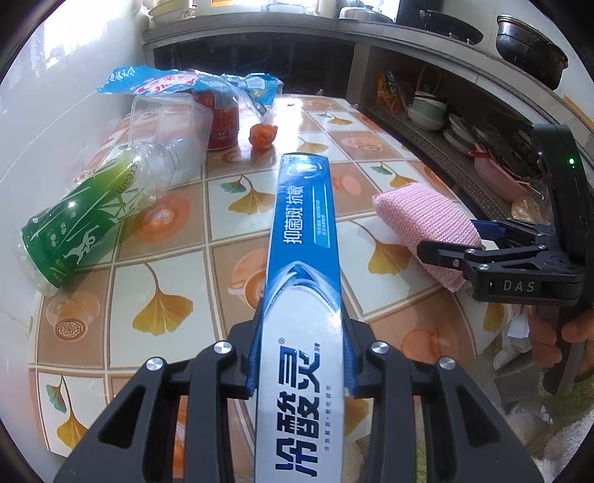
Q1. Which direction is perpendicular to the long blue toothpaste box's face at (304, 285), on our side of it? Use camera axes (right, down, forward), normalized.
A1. [0.05, -0.57, -0.82]

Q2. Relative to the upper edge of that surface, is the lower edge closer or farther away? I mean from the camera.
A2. closer

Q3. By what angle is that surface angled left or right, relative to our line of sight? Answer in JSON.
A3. {"direction": "right", "degrees": 5}

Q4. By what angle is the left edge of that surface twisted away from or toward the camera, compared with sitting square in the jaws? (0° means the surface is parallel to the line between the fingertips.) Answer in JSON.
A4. {"direction": "toward", "degrees": 2}

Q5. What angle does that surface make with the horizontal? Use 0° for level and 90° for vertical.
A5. 4°

